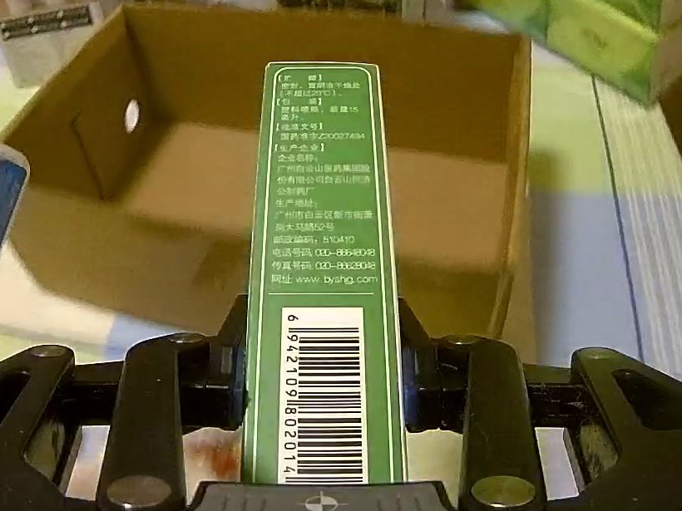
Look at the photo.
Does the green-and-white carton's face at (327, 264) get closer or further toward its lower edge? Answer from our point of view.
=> Closer.
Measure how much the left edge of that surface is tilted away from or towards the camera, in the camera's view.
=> 2° away from the camera.
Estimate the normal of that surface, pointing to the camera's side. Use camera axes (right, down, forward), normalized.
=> x=-0.01, y=-0.50, z=-0.86
